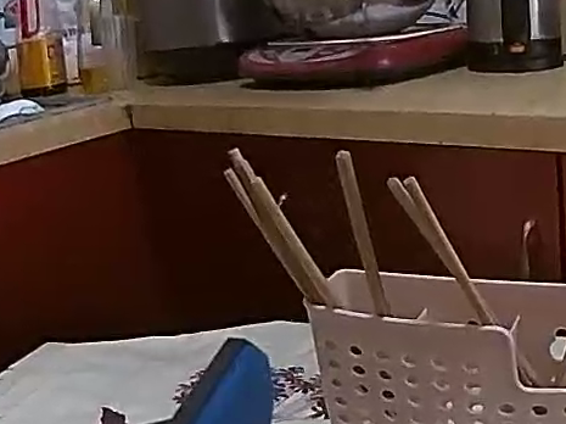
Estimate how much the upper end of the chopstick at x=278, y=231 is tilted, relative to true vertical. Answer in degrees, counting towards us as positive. 4
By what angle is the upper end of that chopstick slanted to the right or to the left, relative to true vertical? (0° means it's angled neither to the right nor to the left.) 23 deg to the left
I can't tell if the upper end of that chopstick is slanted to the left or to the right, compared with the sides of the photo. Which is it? To the left
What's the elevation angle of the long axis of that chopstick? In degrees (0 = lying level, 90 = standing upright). 67 deg
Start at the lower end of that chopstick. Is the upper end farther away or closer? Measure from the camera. Closer
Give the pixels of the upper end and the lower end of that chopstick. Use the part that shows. x=230, y=150 and x=329, y=310
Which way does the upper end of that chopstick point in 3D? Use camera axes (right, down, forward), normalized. x=-0.49, y=-0.81, z=-0.32
